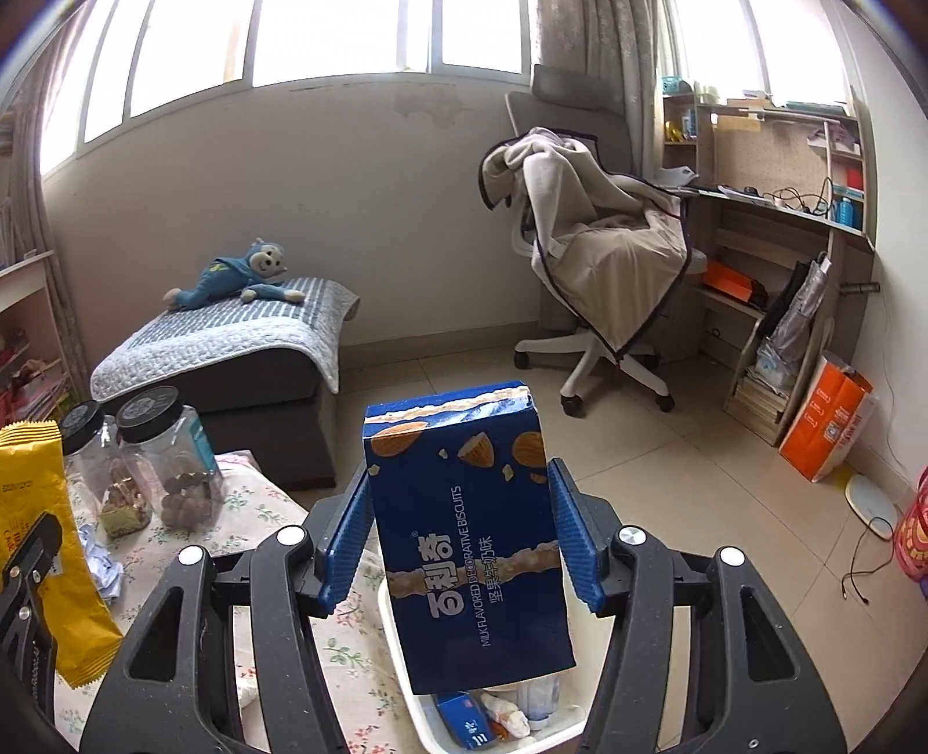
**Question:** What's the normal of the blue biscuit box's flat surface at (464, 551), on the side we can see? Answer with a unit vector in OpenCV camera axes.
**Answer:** (0.02, -0.26, -0.97)

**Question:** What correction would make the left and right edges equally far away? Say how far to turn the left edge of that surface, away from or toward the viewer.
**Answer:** Turn it 1° away from the viewer.

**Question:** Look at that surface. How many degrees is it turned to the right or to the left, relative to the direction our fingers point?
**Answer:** 1° right.

